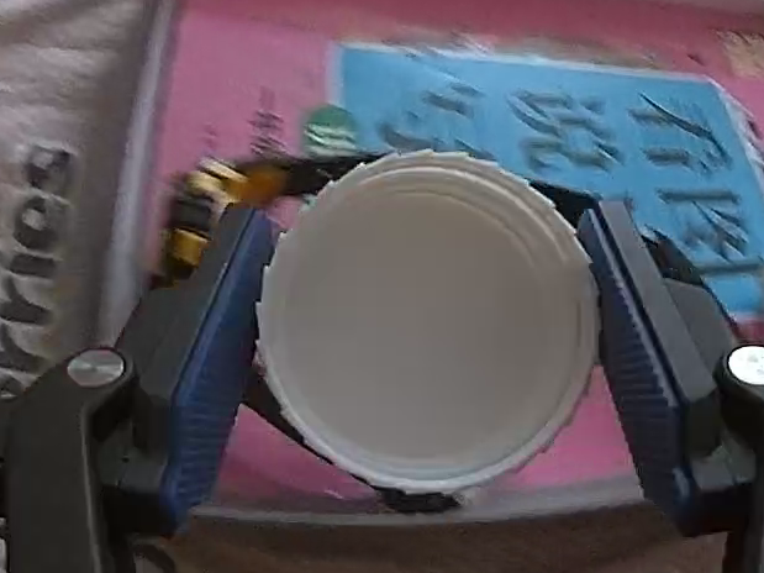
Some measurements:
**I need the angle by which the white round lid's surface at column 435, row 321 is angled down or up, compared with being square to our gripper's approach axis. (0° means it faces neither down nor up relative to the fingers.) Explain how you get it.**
Normal (right, down, forward): [0.08, -0.11, -0.99]
Fingers: [0.05, -0.57, 0.82]
Result: Up by 41°.

